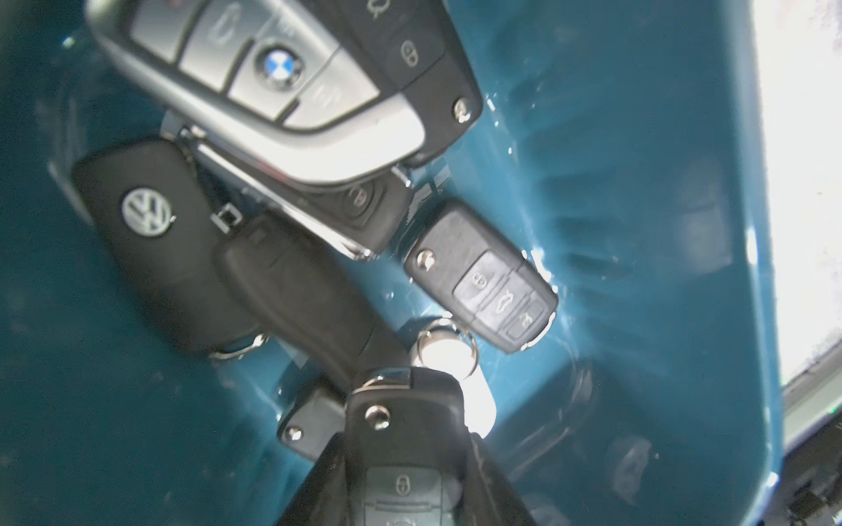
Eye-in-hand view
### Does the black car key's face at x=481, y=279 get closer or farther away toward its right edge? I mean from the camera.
Farther away.

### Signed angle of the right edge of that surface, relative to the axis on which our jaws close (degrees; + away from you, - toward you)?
6

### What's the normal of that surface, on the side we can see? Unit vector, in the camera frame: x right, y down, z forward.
x=0.13, y=0.22, z=-0.97

